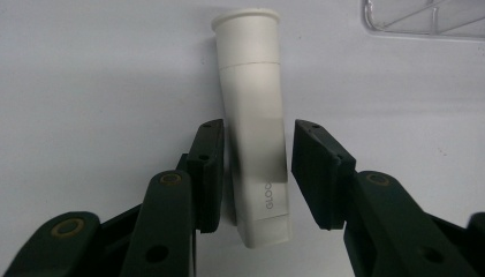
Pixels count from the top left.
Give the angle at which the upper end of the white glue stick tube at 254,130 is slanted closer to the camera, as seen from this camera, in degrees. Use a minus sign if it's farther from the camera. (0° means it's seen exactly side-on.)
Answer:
6
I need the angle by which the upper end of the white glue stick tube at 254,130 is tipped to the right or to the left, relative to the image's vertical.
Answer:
To the left by 5°
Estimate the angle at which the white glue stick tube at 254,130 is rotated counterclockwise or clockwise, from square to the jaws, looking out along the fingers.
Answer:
Counterclockwise by 5°
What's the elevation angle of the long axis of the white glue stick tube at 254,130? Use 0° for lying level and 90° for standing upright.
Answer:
2°
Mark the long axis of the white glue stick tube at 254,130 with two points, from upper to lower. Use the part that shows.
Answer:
244,9 and 264,247
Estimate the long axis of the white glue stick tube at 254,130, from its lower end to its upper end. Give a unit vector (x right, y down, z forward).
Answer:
(-0.09, -0.99, -0.12)
